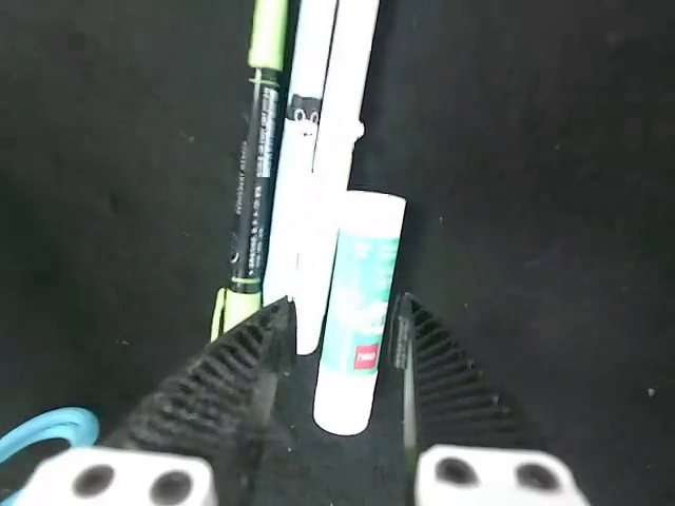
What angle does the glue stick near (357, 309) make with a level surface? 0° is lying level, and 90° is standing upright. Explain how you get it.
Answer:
Ends: upper (375, 192); lower (337, 434)
Axis, lower to upper (right, down, forward): (0.13, -0.95, -0.28)
Up: (-0.07, 0.26, -0.96)
Result: 1 deg
